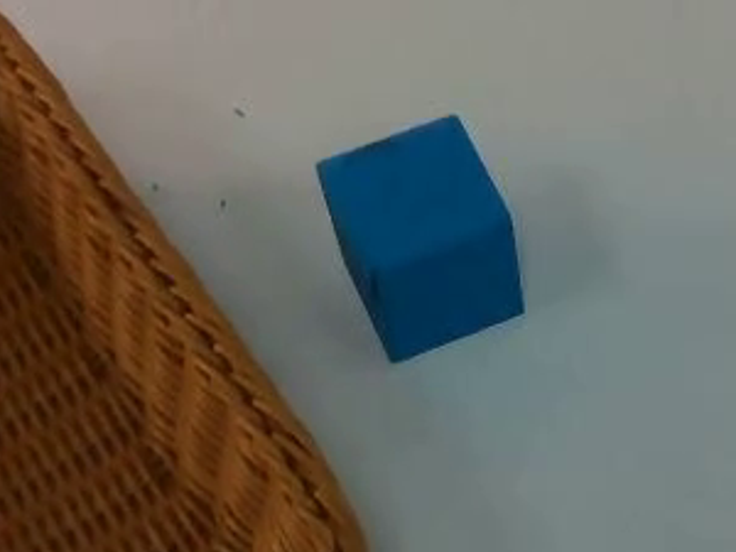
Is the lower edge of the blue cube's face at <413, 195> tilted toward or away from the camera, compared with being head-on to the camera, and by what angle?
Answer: toward by 43°
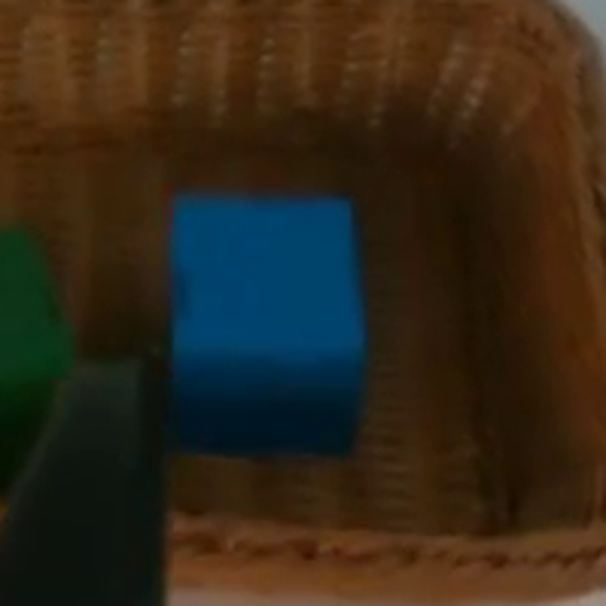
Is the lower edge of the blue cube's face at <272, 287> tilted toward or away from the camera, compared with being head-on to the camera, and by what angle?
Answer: toward by 34°
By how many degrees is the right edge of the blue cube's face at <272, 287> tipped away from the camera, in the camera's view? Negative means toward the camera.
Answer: 4
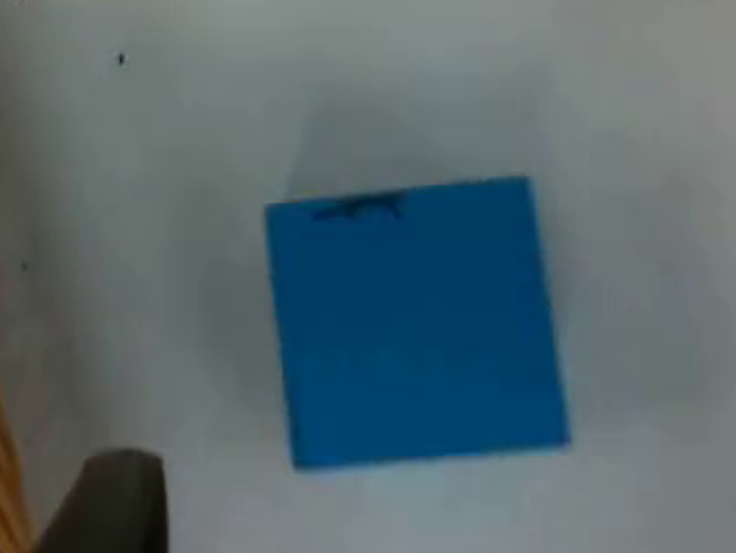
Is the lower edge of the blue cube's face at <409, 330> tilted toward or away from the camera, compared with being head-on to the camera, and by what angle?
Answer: toward by 5°
